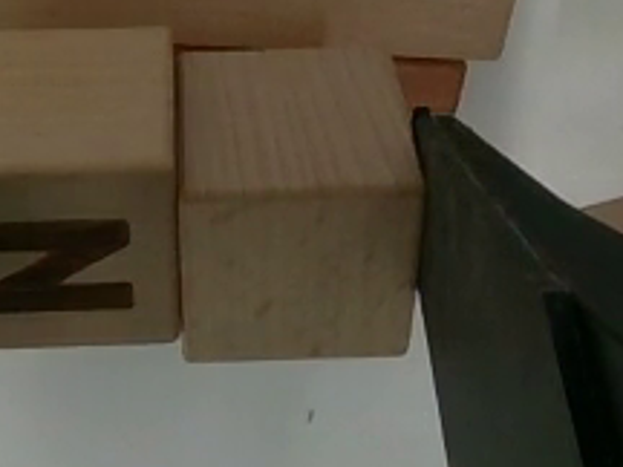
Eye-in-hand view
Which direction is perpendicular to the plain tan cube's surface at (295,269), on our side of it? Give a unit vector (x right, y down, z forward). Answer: x=0.11, y=0.68, z=-0.72
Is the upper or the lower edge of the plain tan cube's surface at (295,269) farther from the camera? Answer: Lower
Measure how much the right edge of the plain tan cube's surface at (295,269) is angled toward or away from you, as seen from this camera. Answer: 8 degrees away
